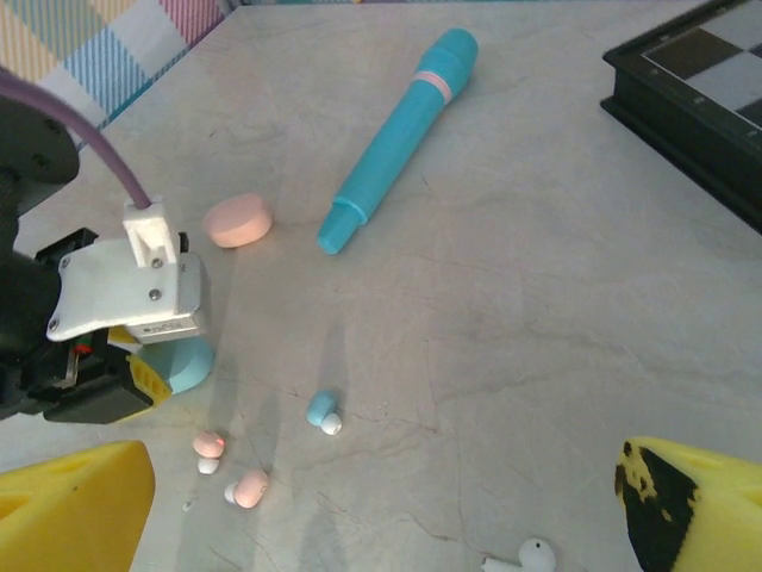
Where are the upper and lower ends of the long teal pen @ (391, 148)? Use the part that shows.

(468, 32) and (323, 250)

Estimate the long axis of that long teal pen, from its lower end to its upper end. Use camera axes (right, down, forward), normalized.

x=0.49, y=-0.82, z=0.29

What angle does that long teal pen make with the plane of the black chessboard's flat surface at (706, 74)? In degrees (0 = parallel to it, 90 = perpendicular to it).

4°

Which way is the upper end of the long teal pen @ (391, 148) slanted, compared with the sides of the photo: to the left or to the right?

to the right

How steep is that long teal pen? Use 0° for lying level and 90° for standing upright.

4°

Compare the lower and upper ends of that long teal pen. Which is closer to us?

the lower end

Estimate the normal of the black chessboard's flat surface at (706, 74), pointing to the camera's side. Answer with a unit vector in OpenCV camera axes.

x=-0.32, y=-0.55, z=-0.78

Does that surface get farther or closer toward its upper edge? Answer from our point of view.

farther

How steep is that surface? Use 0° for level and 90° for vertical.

0°

